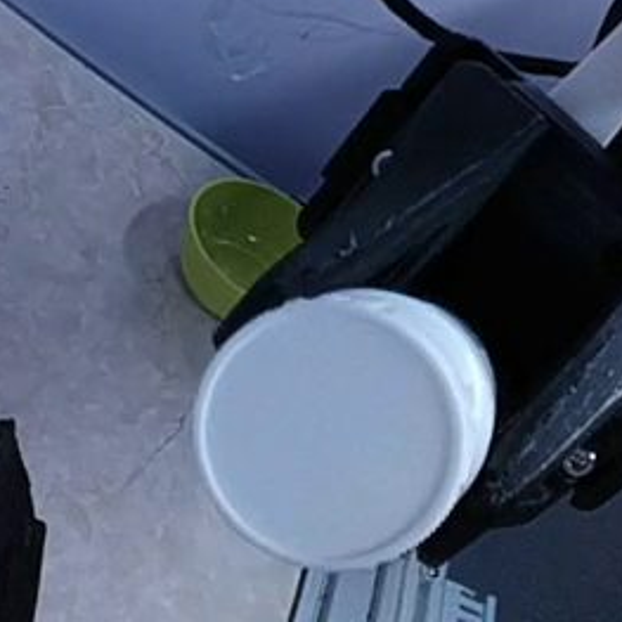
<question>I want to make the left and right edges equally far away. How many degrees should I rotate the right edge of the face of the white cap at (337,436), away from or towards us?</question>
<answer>turn it away from us by 13 degrees</answer>
